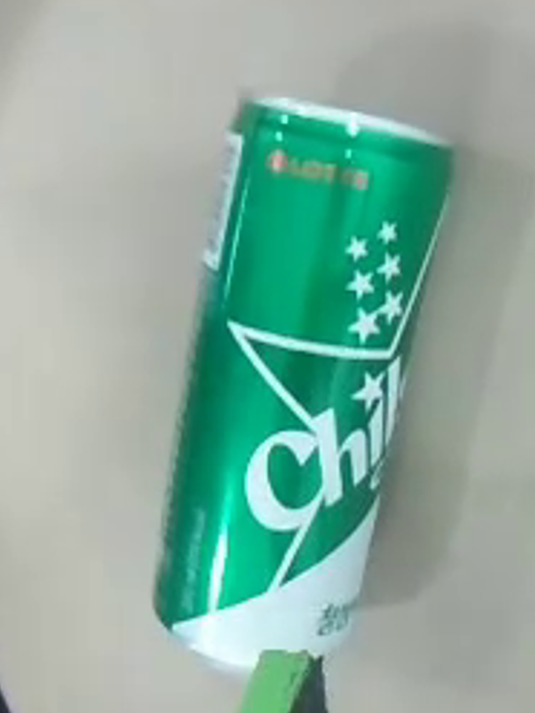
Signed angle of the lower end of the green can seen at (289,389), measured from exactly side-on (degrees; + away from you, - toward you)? 14
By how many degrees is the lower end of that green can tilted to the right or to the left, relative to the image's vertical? To the left by 12°.
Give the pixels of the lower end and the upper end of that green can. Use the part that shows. (239,669) and (353,112)
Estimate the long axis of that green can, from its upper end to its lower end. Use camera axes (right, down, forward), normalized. x=-0.20, y=0.96, z=0.20
